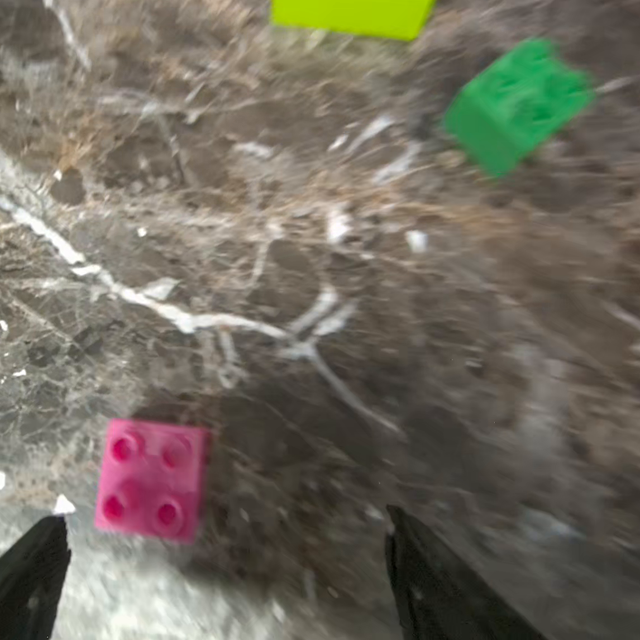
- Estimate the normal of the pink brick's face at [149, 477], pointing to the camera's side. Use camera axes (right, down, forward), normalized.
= (0.22, -0.26, -0.94)
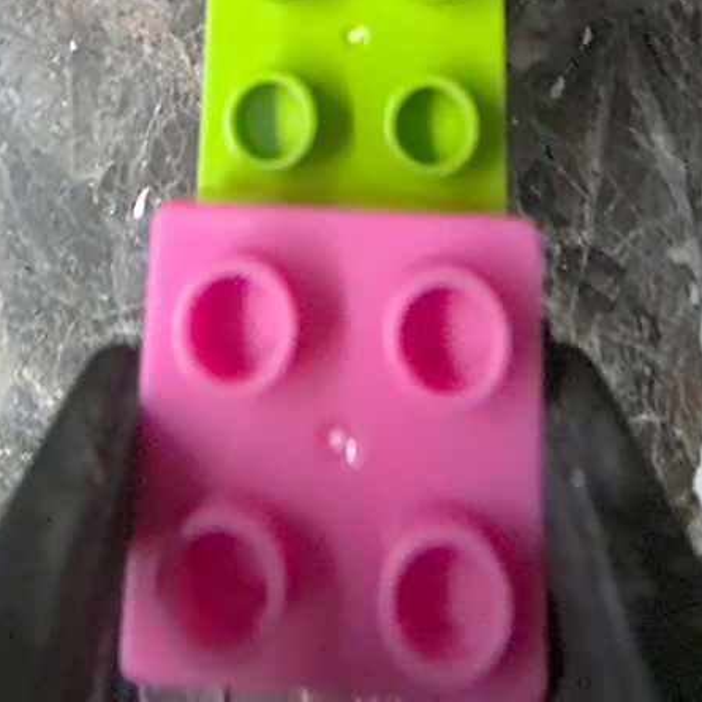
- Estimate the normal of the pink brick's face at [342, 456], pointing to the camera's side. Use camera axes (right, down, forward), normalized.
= (0.00, 0.06, -1.00)
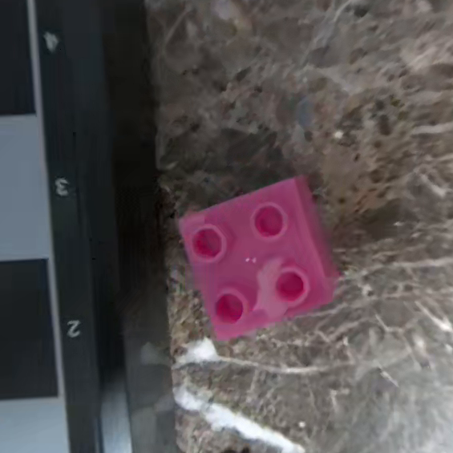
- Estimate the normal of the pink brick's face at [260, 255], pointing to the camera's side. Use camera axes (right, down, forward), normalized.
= (-0.22, 0.06, -0.97)
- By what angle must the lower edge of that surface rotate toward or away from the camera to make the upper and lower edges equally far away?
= Turn it toward the camera by 6 degrees
